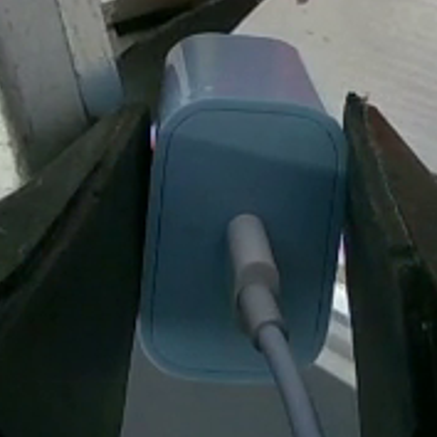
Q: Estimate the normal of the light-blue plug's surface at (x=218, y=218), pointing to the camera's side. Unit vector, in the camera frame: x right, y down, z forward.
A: (0.06, 0.33, -0.94)
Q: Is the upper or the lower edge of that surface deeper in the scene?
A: Lower
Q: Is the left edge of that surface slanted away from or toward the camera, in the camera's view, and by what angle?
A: Toward by 4 degrees
